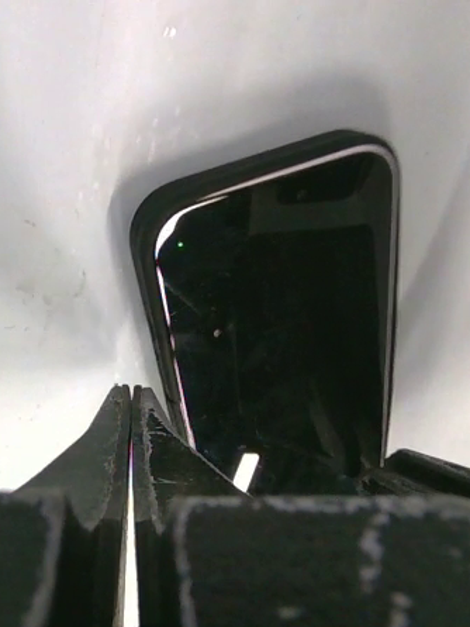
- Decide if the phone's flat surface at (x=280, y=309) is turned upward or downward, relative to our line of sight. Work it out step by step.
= Normal (right, down, forward): (0.45, 0.39, -0.80)
Result: Downward.
